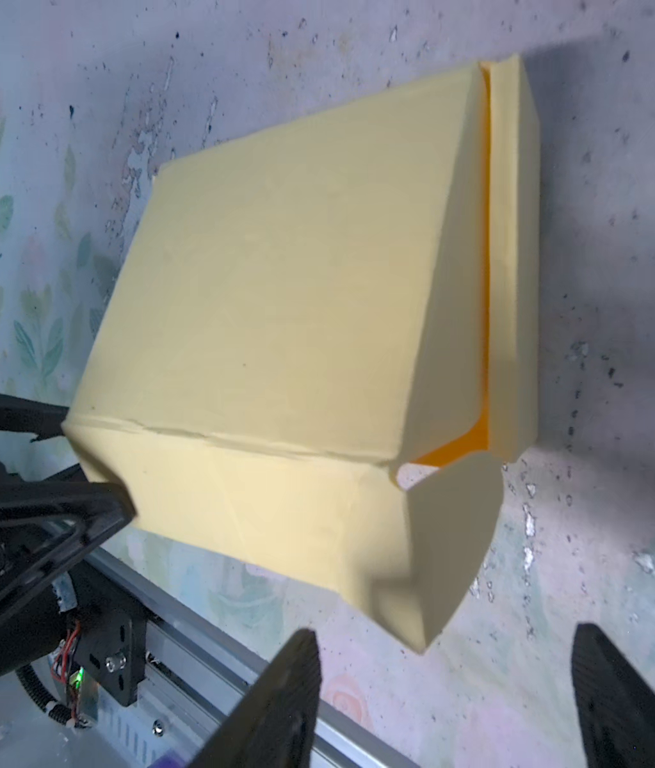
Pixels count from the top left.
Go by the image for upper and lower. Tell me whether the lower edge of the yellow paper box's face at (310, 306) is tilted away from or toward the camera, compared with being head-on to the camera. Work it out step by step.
Normal (right, down, forward): [-0.62, -0.35, -0.70]
Result: toward
